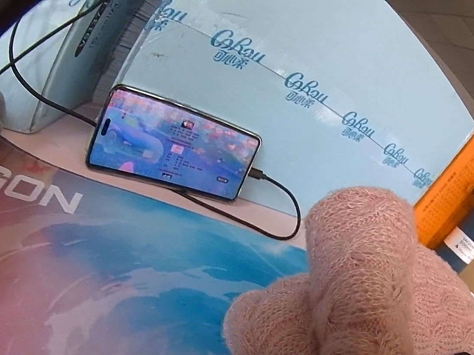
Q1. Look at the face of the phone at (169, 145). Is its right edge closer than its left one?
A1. no

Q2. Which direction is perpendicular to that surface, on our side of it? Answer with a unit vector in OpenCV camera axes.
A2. (0.39, 0.23, -0.89)

